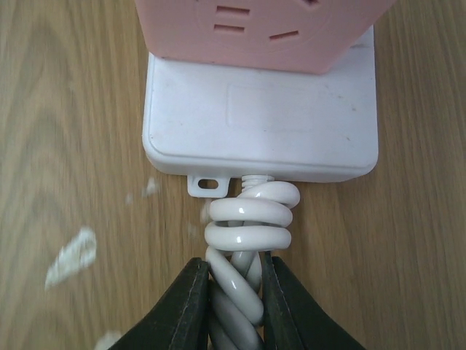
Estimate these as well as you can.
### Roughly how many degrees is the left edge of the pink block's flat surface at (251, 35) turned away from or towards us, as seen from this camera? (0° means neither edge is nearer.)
away by 3 degrees

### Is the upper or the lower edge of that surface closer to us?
upper

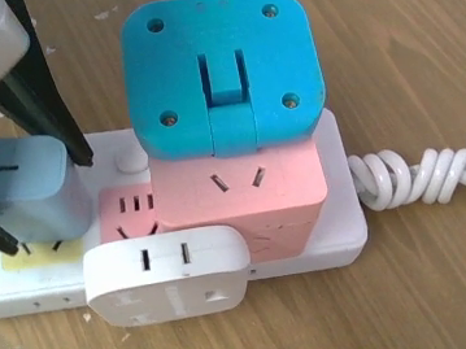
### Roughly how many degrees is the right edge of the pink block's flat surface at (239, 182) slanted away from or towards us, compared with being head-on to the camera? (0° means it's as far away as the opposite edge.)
away by 3 degrees

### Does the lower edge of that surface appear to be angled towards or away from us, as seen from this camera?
towards

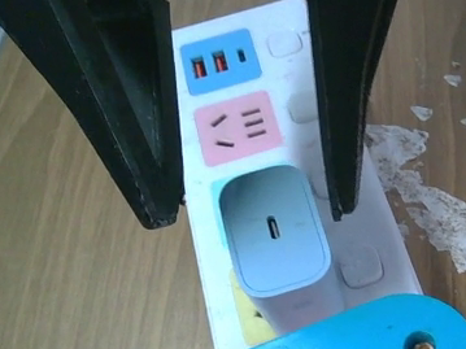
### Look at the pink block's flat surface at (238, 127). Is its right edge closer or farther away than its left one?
closer

